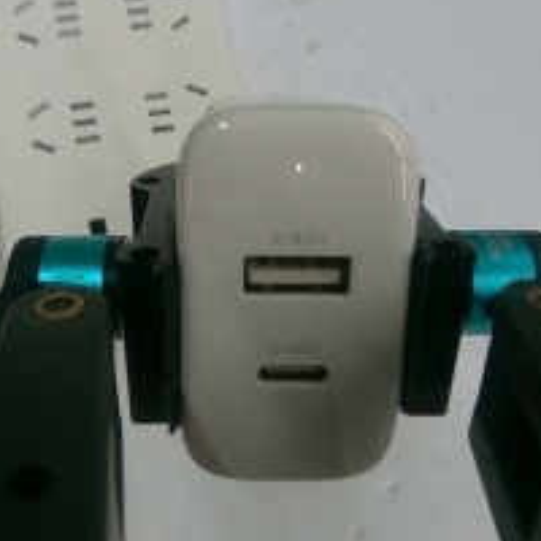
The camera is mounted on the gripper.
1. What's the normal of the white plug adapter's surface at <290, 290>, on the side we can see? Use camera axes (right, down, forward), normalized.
(0.05, 0.27, -0.96)
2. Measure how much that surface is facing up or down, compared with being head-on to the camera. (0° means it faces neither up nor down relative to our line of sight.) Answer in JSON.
{"direction": "down", "degrees": 17}
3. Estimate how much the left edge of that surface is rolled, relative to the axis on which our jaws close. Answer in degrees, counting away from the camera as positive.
2
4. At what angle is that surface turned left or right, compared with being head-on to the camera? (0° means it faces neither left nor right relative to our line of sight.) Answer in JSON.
{"direction": "right", "degrees": 5}
